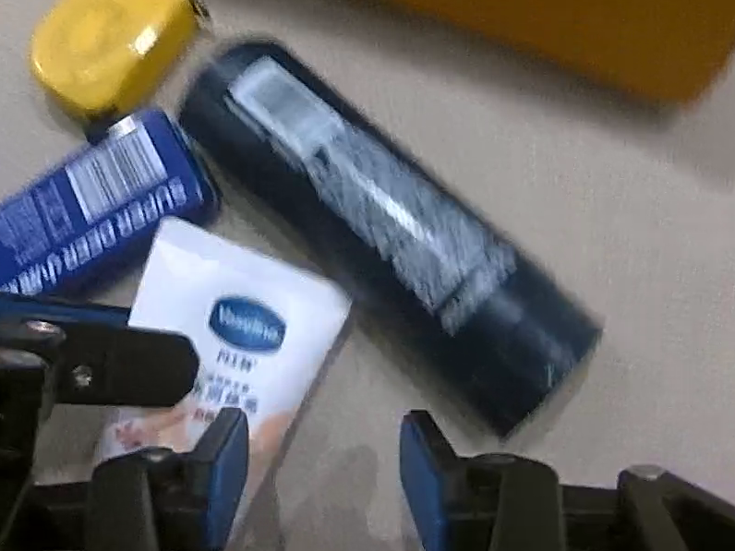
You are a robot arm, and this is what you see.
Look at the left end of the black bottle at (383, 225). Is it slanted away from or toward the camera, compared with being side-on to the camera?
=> Away from the camera
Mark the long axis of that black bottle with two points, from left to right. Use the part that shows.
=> (207, 65) and (556, 388)
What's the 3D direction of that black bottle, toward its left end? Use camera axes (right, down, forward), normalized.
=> x=-0.71, y=-0.68, z=0.20
